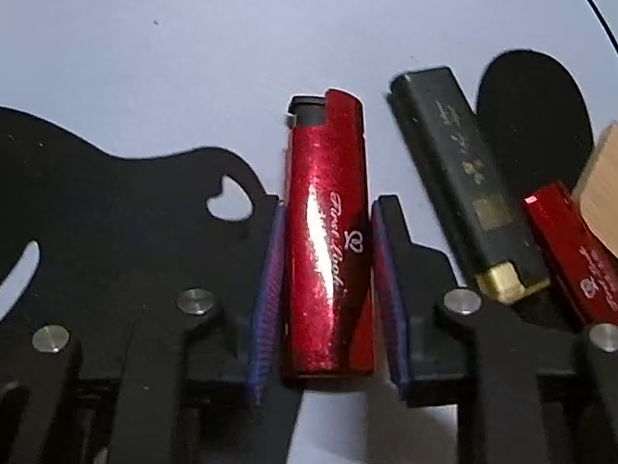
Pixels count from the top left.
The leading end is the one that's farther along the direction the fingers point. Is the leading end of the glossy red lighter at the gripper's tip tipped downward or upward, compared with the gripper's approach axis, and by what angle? upward by 40 degrees
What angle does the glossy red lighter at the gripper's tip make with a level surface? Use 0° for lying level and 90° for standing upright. 0 degrees
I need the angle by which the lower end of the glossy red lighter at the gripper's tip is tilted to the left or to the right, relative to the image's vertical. to the right by 1 degree
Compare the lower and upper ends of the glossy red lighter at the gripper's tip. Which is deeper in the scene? the upper end
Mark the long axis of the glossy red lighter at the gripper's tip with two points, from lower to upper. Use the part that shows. (332, 379) and (327, 90)
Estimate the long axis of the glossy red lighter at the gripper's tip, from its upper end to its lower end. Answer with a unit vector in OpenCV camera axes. x=0.00, y=0.95, z=-0.31
